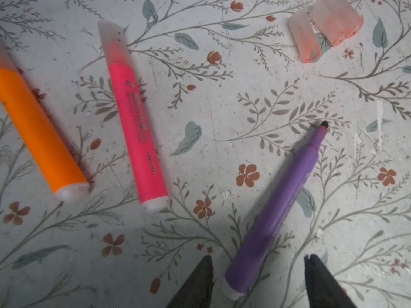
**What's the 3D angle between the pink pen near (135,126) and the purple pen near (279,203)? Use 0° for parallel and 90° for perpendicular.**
56°

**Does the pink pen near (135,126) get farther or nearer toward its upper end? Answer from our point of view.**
Farther

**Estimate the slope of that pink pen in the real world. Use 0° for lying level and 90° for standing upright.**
1°

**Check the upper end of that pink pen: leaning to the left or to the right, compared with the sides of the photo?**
Left

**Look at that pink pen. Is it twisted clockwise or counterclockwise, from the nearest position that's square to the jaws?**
CCW

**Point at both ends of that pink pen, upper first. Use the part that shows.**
(107,20) and (157,210)

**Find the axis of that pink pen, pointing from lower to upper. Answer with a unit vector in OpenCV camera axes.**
x=-0.31, y=-0.89, z=0.33

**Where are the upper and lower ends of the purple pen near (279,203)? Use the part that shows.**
(327,121) and (226,295)

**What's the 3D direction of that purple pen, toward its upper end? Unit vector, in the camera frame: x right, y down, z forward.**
x=0.60, y=-0.79, z=0.11

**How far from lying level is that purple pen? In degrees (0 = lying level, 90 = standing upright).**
1°

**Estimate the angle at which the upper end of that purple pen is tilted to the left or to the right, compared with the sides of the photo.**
Right by 30°

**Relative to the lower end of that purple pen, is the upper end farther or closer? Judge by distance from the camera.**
Farther

